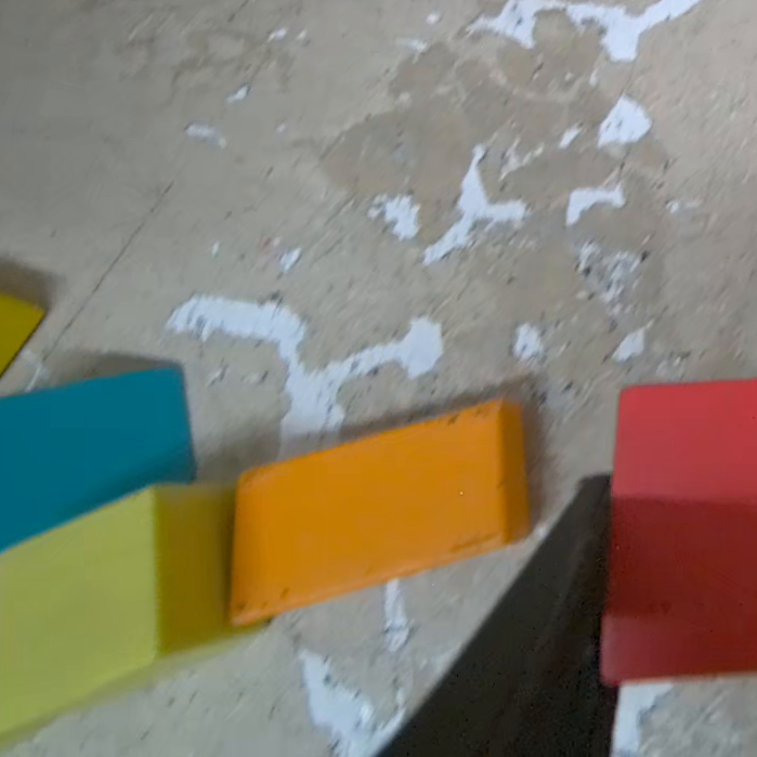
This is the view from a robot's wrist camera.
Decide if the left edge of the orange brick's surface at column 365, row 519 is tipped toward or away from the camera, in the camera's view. away
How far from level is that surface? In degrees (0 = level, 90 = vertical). 1 degree
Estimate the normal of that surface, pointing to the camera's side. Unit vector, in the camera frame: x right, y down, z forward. (-0.47, -0.15, -0.87)
